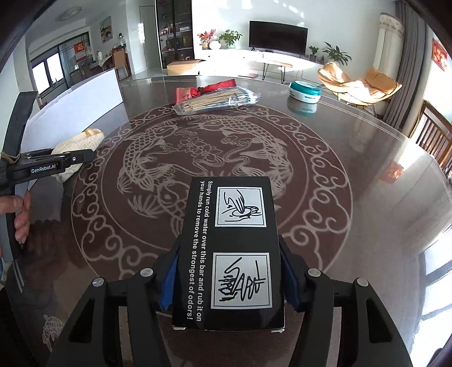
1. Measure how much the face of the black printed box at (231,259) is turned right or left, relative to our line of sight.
Left by 1°
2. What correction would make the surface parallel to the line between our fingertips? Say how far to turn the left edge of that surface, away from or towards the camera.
Turn it towards the camera by 2°
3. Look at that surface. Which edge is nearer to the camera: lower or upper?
Lower
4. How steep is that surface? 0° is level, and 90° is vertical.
2°
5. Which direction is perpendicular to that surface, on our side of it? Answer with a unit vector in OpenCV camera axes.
[-0.04, -0.64, -0.77]
